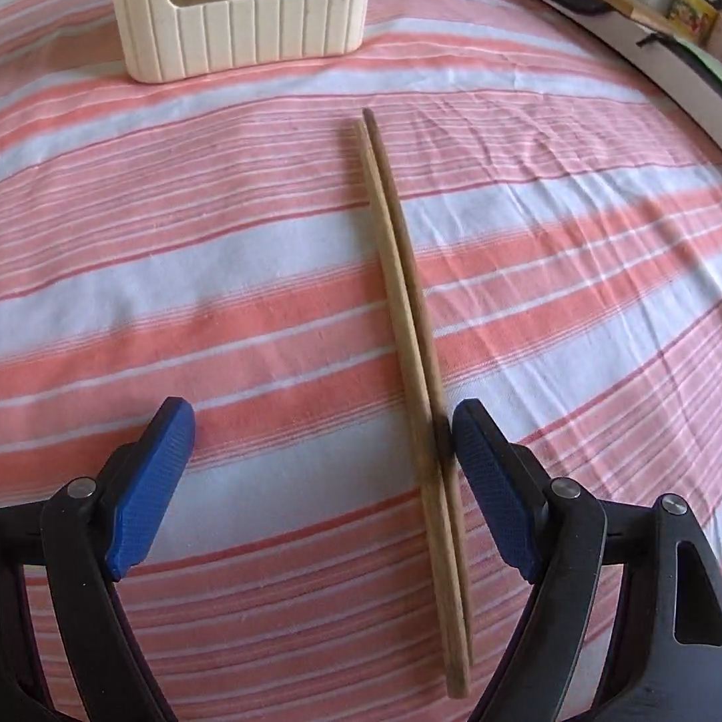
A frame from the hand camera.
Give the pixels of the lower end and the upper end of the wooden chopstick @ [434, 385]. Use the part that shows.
[470, 663] and [366, 109]
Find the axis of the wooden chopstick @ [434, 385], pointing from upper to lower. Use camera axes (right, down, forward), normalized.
[0.13, 0.93, -0.35]
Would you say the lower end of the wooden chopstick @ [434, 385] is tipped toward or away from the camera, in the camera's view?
toward
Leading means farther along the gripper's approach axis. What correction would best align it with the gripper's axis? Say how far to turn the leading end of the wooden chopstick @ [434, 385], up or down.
turn it down by 44 degrees
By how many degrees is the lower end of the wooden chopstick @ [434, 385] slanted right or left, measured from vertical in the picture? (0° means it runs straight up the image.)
right by 11 degrees
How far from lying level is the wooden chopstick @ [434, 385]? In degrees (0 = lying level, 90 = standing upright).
0 degrees
